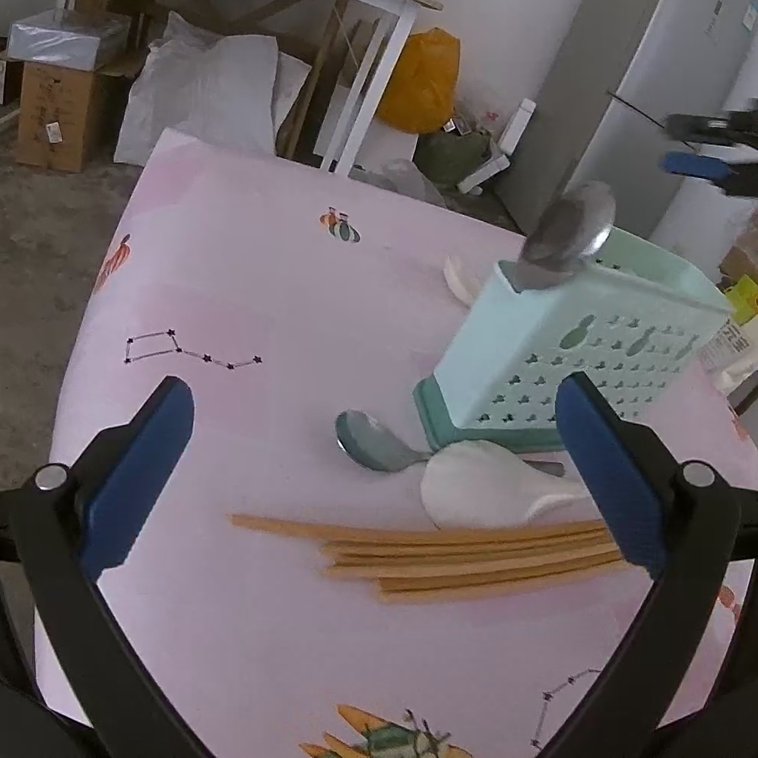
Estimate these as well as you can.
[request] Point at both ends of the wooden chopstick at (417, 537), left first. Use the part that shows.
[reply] (229, 519) and (604, 524)
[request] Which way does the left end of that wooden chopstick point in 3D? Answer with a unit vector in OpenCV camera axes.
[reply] x=-0.94, y=-0.16, z=-0.31
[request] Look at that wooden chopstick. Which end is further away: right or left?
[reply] right
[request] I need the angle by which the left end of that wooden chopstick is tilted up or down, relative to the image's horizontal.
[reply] 1 degree up
